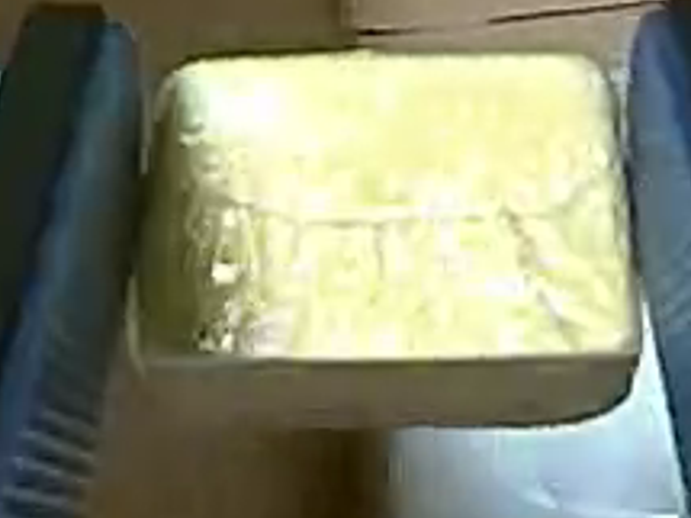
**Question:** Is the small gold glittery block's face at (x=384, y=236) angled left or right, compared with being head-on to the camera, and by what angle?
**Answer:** 3 deg left.

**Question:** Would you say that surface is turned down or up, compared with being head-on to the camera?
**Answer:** Up.

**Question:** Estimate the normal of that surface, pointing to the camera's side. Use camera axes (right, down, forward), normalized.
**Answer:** [-0.07, -0.21, -0.98]

